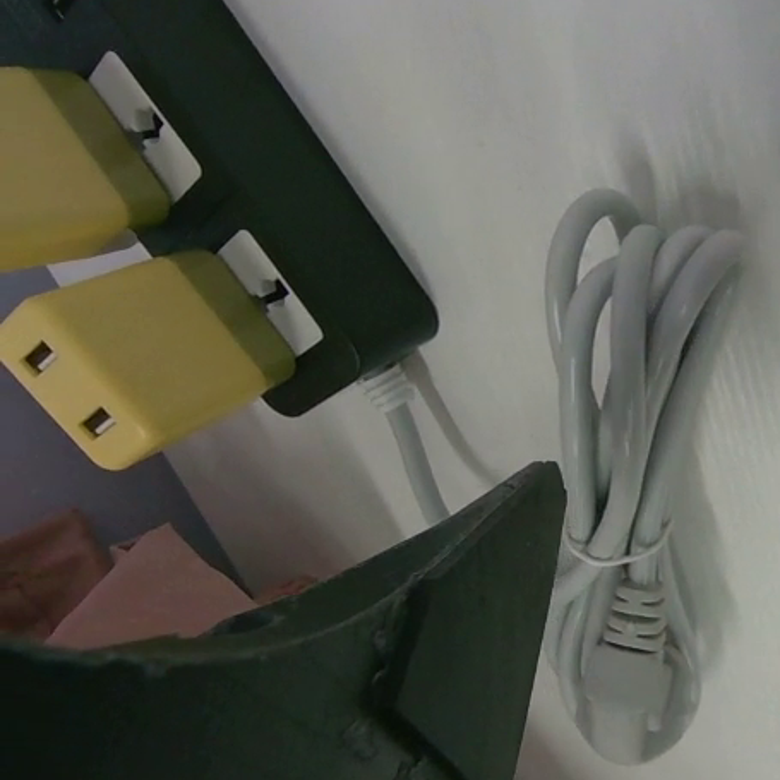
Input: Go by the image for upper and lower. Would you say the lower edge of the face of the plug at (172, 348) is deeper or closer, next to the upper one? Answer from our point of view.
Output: closer
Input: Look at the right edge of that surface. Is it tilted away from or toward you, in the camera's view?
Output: away
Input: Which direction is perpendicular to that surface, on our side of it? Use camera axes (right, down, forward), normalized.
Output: [0.54, -0.29, -0.79]
